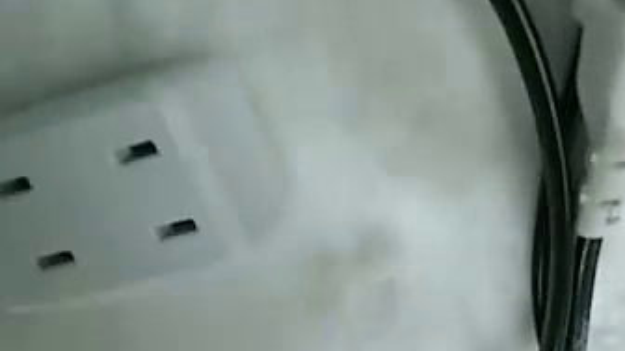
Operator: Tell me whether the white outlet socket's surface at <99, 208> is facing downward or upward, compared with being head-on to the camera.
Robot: Downward.
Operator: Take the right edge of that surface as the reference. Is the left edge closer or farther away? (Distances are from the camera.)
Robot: Farther away.
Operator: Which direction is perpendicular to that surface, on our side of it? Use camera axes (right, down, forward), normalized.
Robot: (-0.32, 0.30, -0.90)
